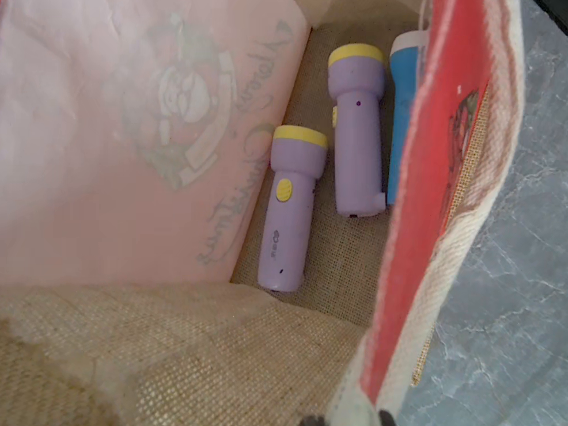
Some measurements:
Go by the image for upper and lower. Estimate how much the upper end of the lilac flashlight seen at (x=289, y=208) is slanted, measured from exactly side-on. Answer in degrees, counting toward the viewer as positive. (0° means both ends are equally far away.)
-8
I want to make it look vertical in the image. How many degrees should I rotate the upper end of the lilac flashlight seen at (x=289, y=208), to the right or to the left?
turn it 11° left
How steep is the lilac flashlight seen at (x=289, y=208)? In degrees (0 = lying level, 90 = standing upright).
3°
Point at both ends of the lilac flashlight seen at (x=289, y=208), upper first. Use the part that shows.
(x=305, y=127) and (x=274, y=290)
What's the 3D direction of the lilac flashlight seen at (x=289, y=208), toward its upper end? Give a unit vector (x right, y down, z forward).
[0.20, -0.97, 0.11]
